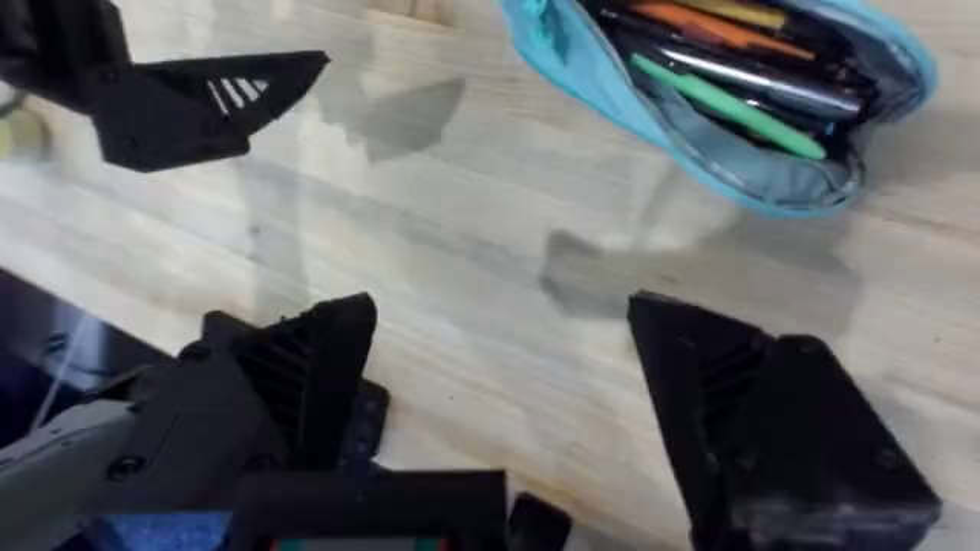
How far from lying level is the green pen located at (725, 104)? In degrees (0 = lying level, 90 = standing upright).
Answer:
2 degrees
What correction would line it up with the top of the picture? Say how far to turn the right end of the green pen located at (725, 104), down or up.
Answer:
turn it 28 degrees up
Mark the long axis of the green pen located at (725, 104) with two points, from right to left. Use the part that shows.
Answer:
(825, 157) and (631, 55)
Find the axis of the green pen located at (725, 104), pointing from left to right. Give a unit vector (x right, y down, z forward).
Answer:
[0.83, 0.53, -0.19]
